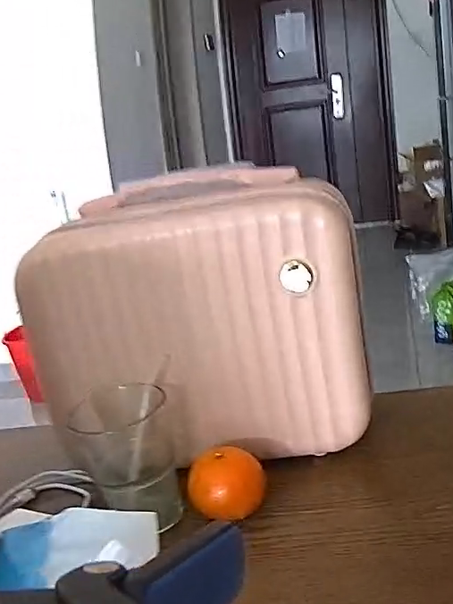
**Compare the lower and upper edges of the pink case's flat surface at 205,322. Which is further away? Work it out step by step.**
Normal (right, down, forward): [-0.13, 0.31, -0.94]
Result: Lower.

